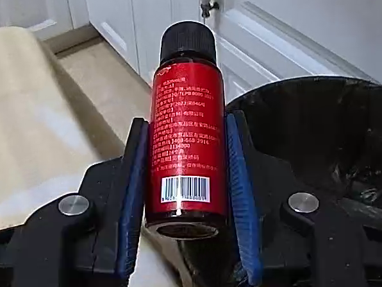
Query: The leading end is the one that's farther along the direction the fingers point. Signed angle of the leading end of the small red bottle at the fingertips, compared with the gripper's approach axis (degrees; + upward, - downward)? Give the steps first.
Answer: Ends: upper (187, 22); lower (186, 239)
Axis, lower to upper (right, down, forward): [0.00, -0.88, 0.47]
Fingers: [-0.02, -0.52, 0.85]
Result: 30
